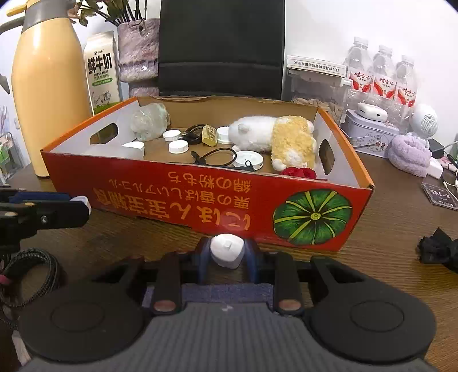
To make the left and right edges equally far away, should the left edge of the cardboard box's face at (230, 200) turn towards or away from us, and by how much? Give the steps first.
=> Normal (right, down, forward): (-0.20, 0.59, -0.78)
Result: Turn it 14° towards us
